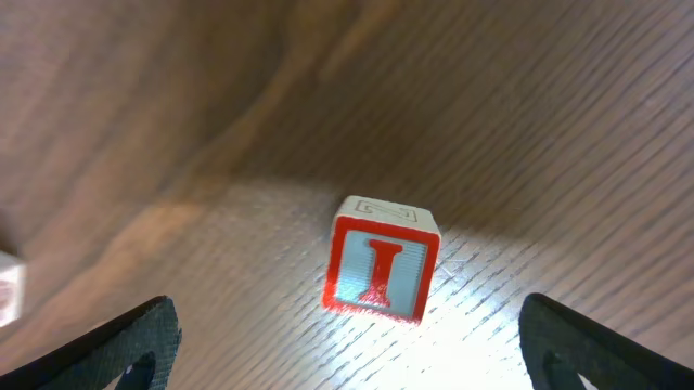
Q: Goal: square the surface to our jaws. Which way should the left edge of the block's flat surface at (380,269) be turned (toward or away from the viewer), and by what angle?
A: turn it toward the viewer by 6°
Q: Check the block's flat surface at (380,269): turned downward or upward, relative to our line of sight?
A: down
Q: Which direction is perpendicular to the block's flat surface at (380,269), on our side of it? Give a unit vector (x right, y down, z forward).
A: x=-0.11, y=0.17, z=-0.98
